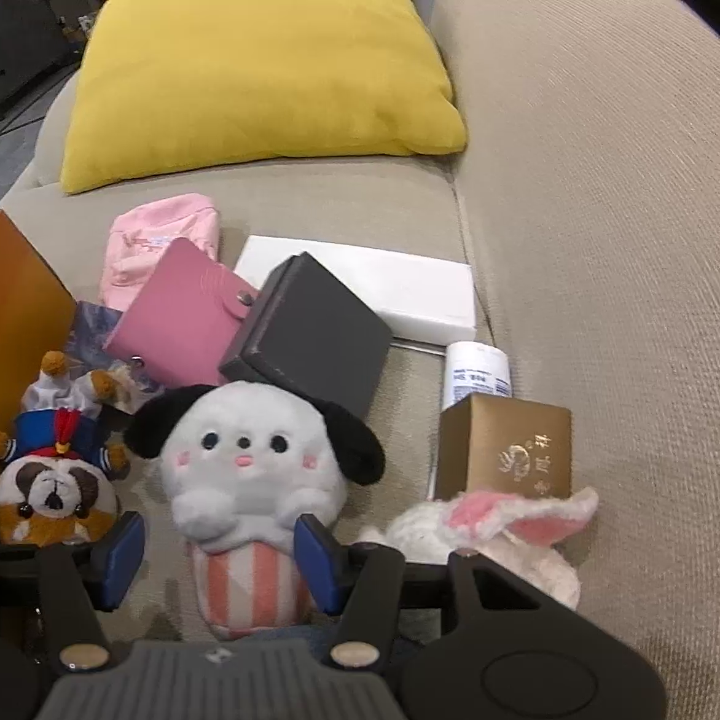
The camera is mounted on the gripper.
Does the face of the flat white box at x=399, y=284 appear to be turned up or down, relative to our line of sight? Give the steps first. Normal (right, down, forward): x=0.01, y=-0.47, z=-0.88
Result: up
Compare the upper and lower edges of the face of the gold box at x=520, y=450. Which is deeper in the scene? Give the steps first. Normal (right, down, forward): x=0.10, y=-0.43, z=-0.90
Result: the upper edge
